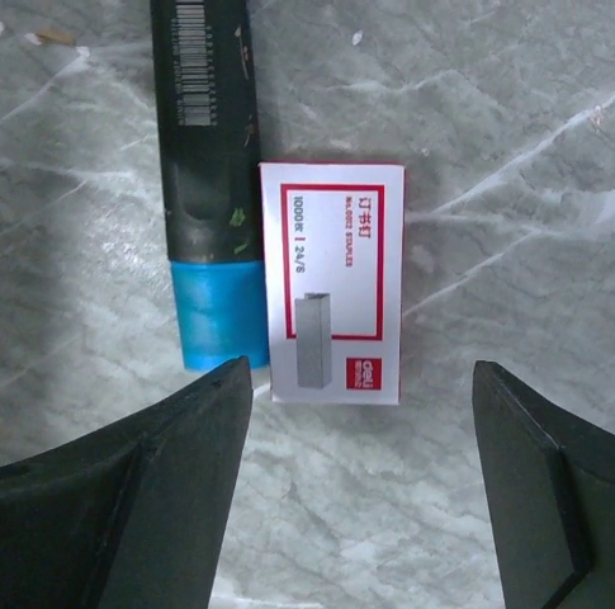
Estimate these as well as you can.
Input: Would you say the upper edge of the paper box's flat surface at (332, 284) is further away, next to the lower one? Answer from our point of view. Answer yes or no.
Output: No.
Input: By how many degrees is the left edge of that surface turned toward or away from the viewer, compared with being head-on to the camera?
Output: 7 deg away.
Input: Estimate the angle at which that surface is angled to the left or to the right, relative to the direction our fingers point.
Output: 1 deg left.
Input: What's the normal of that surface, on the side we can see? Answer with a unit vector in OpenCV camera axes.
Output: x=-0.15, y=0.29, z=-0.94
